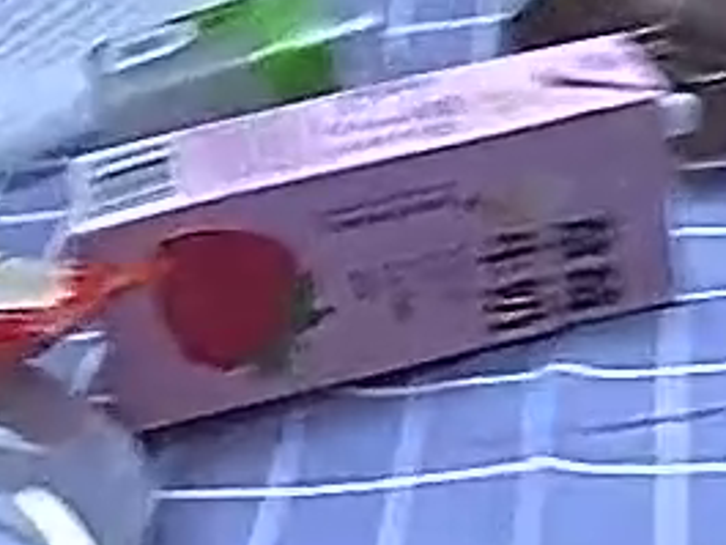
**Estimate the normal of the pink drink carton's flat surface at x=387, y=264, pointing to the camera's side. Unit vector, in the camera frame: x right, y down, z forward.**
[0.16, 0.43, -0.89]

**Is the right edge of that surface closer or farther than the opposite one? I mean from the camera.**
Farther.

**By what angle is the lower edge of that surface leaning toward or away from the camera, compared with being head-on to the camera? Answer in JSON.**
{"direction": "away", "degrees": 26}

